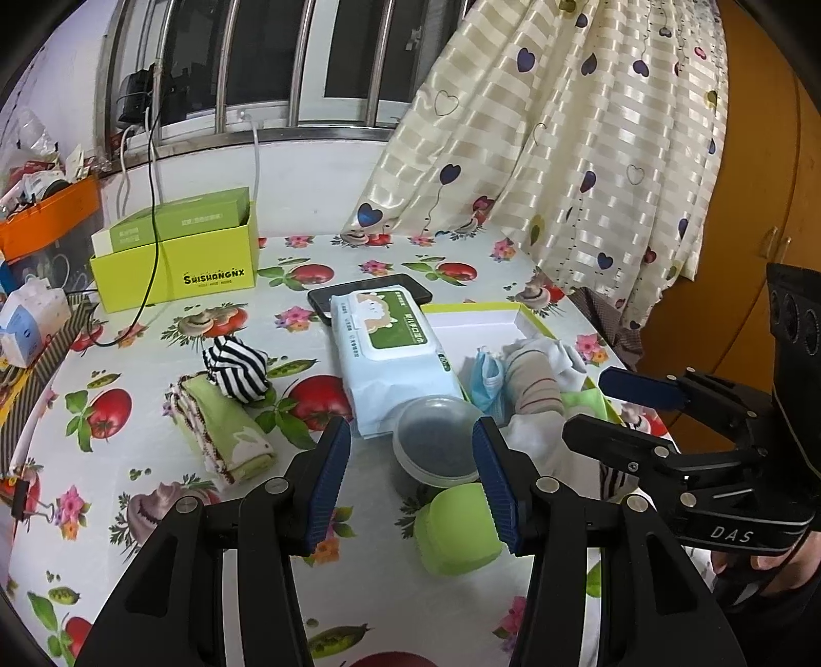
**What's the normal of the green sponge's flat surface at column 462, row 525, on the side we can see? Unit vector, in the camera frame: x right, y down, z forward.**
[0.14, -0.76, -0.64]

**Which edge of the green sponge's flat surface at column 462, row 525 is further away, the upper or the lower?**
upper

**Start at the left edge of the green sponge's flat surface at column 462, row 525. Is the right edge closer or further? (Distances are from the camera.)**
further

